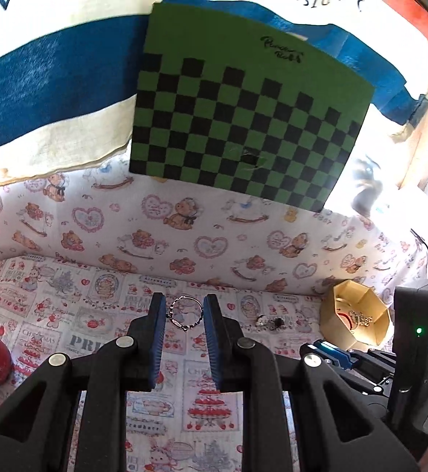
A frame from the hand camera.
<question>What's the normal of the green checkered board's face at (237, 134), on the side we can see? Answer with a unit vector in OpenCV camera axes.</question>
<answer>[0.07, 0.66, -0.74]</answer>
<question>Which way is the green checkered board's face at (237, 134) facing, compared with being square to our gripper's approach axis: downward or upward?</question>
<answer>Down</answer>
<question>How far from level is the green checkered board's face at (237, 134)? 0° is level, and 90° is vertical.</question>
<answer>87 degrees</answer>
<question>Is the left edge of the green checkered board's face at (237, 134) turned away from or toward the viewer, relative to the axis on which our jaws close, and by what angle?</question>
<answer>3 degrees away</answer>
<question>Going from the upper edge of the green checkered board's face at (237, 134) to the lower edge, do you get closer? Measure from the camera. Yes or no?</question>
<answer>No</answer>
